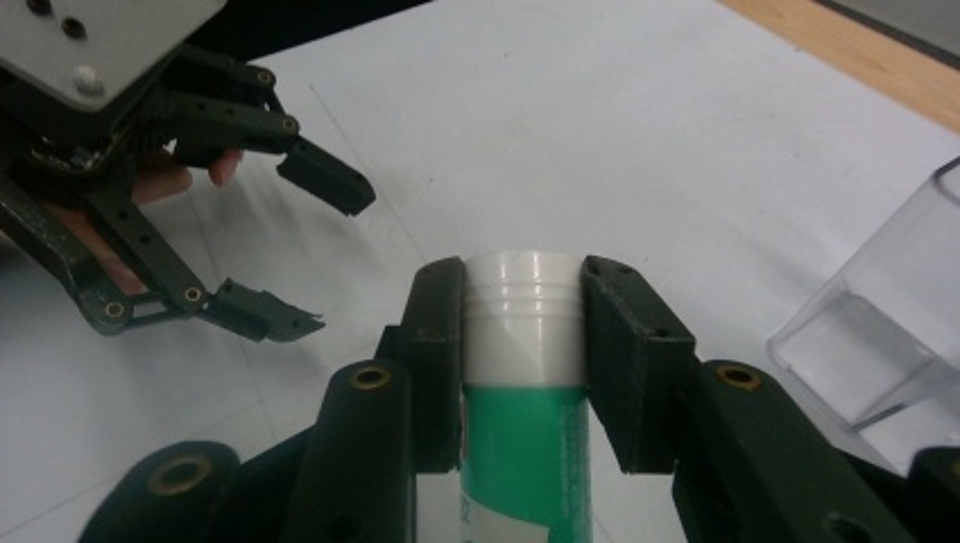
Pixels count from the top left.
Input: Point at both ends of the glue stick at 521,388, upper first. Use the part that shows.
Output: 515,251 and 528,542
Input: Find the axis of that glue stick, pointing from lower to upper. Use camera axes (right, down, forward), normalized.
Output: [-0.02, -0.96, 0.27]
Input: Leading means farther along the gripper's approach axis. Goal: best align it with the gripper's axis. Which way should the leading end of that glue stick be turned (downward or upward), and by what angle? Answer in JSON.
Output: {"turn": "down", "degrees": 57}
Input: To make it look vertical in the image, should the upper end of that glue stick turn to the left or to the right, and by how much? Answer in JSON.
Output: {"turn": "right", "degrees": 2}
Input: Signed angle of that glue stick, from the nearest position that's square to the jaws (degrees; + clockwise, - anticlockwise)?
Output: -2
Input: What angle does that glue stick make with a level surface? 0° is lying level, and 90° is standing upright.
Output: 18°
